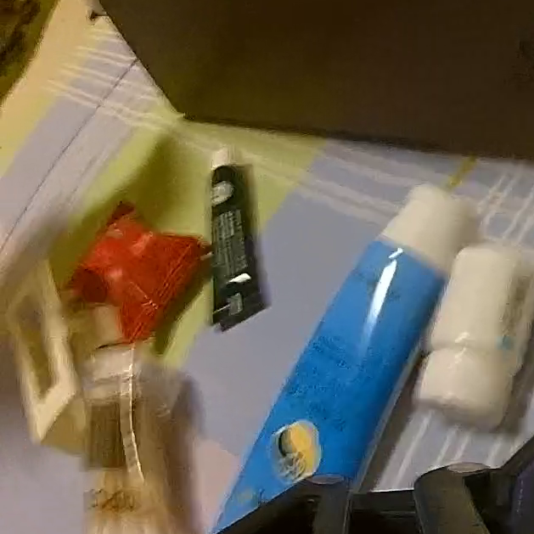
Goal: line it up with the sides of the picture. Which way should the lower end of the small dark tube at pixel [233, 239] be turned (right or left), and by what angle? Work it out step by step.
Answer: Ends: lower [242, 329]; upper [230, 150]
Result: turn it left by 4°
